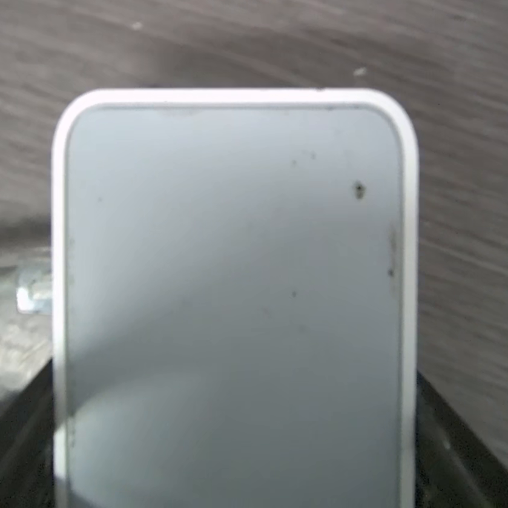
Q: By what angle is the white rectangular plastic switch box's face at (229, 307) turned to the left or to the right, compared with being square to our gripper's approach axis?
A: 4° left
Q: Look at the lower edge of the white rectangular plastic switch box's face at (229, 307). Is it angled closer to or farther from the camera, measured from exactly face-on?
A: farther
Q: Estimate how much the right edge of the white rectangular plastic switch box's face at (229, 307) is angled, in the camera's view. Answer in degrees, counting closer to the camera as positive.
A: 6
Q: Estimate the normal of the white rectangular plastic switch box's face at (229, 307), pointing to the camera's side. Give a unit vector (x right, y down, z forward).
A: (-0.04, 0.24, -0.97)
